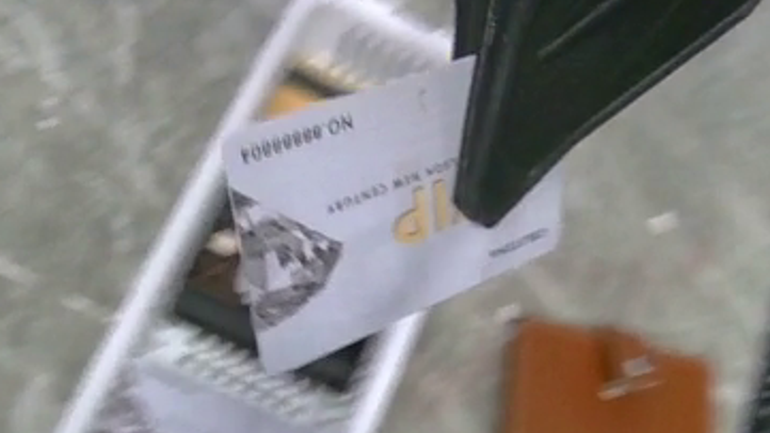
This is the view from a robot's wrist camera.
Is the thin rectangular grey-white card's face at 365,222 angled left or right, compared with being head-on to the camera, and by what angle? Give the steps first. Normal (right, down, forward): x=0.58, y=0.27, z=-0.77
Result: 36° right.
